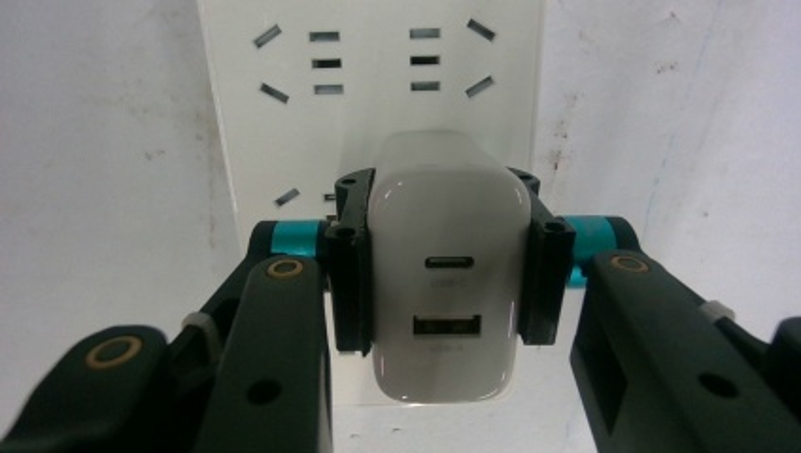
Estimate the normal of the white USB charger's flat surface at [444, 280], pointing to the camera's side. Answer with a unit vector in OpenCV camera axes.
[0.00, 0.33, -0.94]

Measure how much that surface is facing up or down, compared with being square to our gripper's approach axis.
Down by 1°.

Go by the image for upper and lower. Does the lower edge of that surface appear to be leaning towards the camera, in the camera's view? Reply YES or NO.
NO

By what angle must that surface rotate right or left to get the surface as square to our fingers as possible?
0°.

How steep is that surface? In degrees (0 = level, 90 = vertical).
1°.

